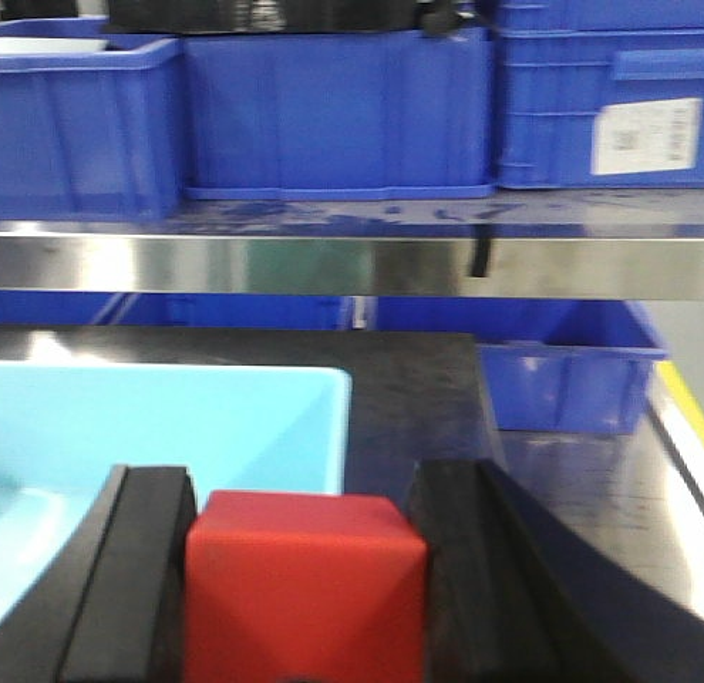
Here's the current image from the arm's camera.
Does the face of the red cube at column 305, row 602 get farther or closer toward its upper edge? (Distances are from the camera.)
closer
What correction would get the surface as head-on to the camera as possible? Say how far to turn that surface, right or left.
turn it 3 deg left
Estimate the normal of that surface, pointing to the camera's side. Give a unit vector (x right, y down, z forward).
(0.10, 0.24, -0.97)
